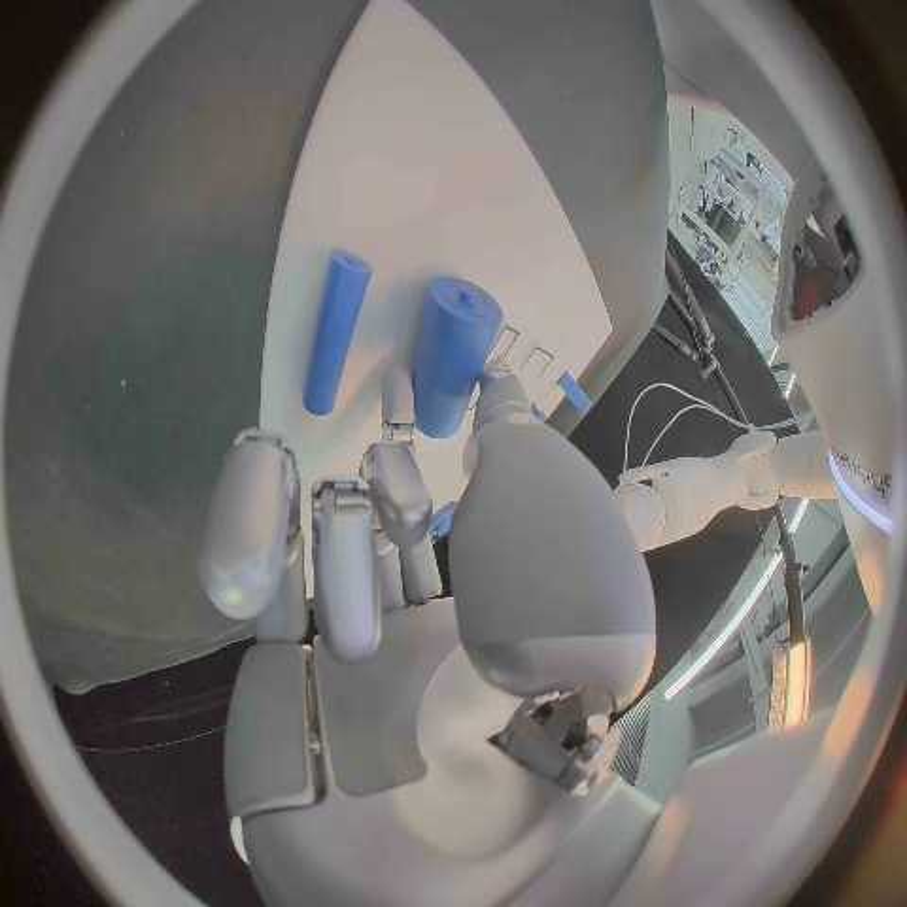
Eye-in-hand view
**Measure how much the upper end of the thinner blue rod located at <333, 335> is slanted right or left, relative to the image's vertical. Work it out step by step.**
Ends: upper <354, 255>; lower <317, 415>
Result: 13 deg right

